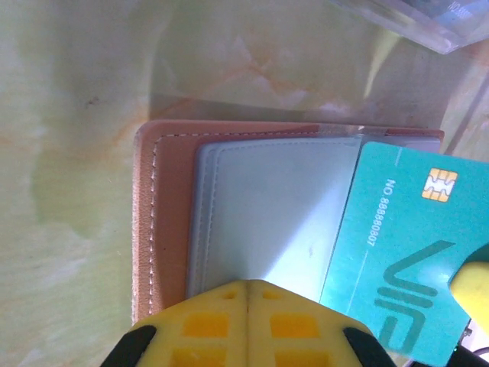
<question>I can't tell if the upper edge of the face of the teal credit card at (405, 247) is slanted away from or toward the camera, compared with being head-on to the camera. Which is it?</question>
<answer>toward</answer>
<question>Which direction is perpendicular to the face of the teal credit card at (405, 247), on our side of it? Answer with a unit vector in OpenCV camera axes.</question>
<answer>[-0.34, 0.24, -0.91]</answer>
